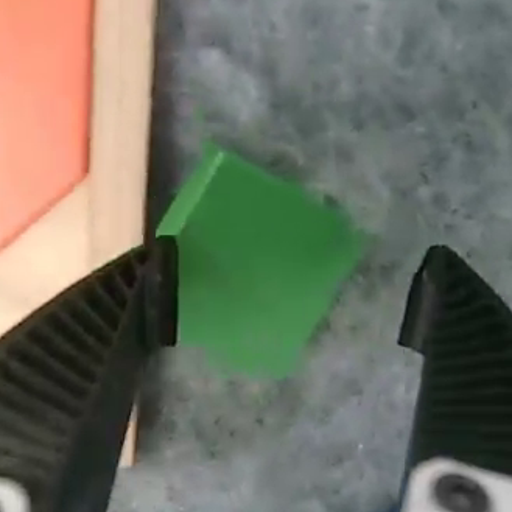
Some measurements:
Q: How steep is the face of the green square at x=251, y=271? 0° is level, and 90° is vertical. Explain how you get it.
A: Normal (right, down, forward): x=0.15, y=0.43, z=-0.89
Up: x=0.05, y=0.38, z=-0.92
Result: 7 degrees.
